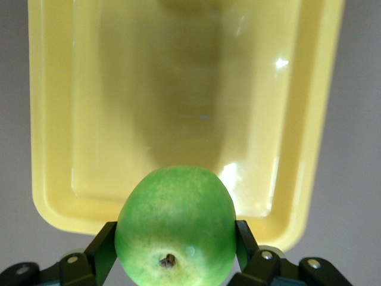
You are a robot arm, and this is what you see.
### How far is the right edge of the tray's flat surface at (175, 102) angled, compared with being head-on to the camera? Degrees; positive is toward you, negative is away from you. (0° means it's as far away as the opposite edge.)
8

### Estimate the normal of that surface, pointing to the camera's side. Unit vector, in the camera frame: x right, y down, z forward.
x=-0.08, y=0.13, z=-0.99

